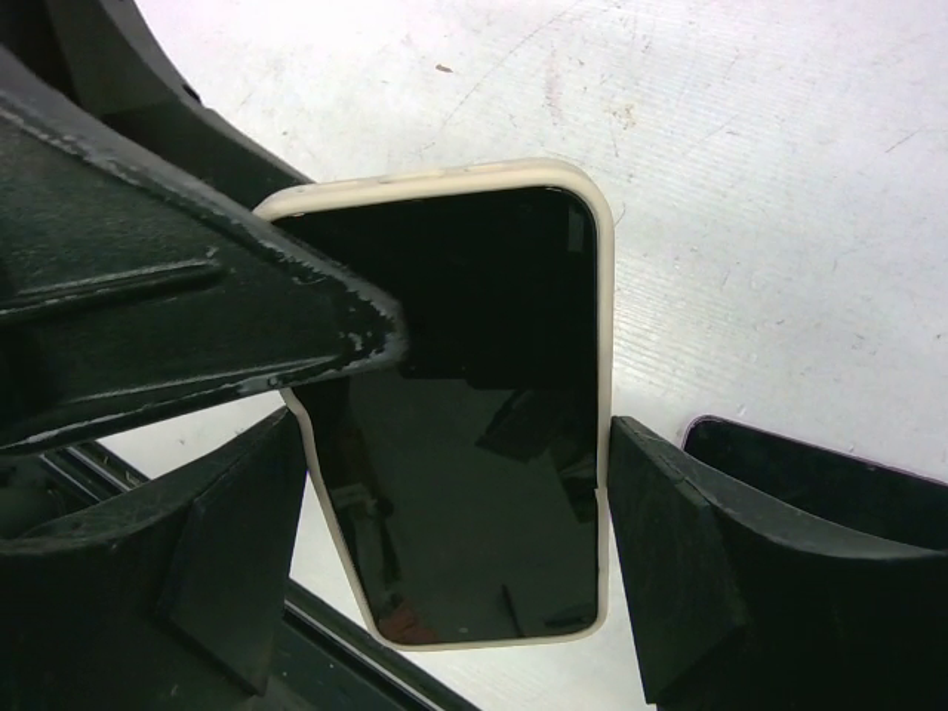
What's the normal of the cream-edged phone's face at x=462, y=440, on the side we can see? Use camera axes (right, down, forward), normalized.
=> x=0.01, y=0.47, z=-0.89
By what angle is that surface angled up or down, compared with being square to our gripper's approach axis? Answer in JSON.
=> {"direction": "up", "degrees": 22}
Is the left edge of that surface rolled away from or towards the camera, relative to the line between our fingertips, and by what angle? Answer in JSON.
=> {"direction": "none", "degrees": 0}
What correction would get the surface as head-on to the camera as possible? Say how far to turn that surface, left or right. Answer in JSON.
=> {"turn": "none", "degrees": 0}
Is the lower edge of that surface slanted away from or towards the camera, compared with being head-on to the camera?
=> Away
